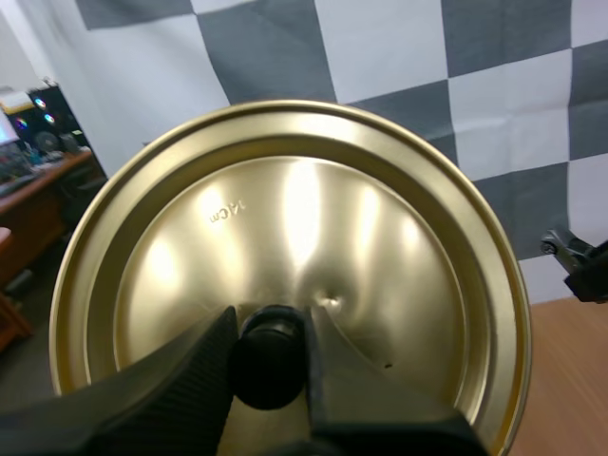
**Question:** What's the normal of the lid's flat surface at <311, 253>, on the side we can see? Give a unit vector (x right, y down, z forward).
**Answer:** [-0.02, -0.06, -1.00]

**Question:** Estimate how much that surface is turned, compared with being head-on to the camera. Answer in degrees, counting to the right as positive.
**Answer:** 0

